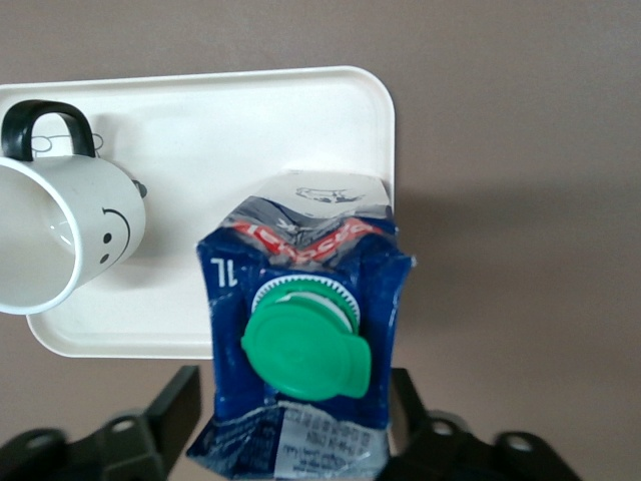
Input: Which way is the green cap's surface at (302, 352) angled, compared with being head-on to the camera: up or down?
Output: Down.
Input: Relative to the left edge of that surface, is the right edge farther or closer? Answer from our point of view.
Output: Closer.
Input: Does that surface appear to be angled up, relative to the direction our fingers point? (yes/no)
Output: No.
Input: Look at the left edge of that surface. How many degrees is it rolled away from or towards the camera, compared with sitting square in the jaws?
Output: Away by 9°.
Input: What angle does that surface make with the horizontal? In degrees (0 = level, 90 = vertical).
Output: 5°.
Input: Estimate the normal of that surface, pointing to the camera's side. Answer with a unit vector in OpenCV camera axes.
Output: (-0.16, 0.28, -0.95)
